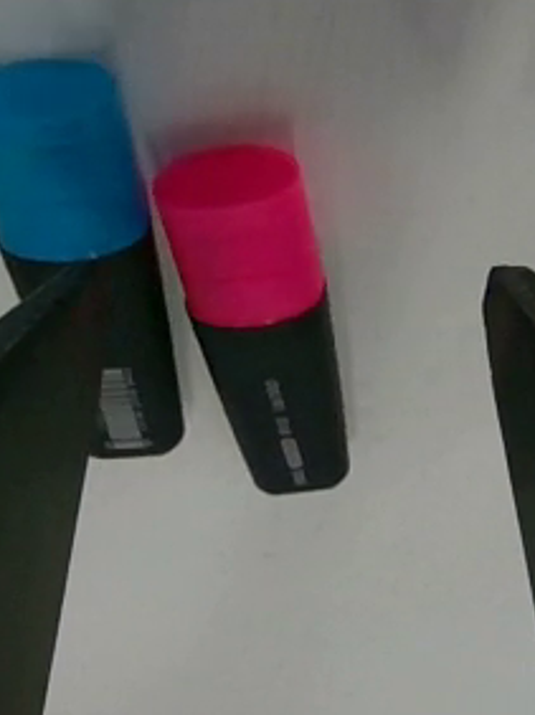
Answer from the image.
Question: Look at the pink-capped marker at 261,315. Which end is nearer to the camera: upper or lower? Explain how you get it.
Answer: Ends: upper 217,146; lower 308,492
Axis, lower to upper (right, down, forward): x=-0.16, y=-0.56, z=-0.81
Result: Upper.

